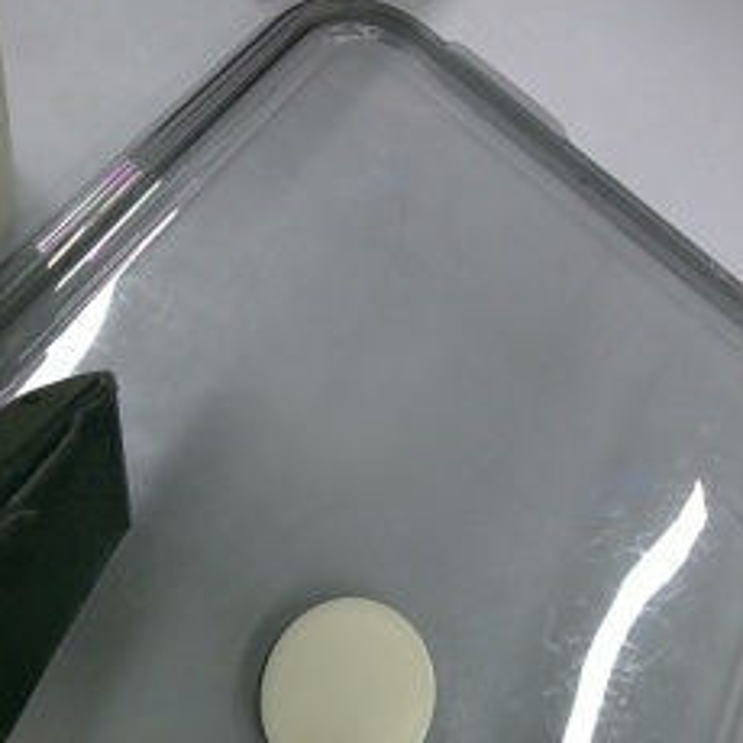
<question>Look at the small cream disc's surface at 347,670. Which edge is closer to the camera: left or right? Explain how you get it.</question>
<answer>Normal (right, down, forward): (0.33, -0.26, -0.91)
Result: Left</answer>
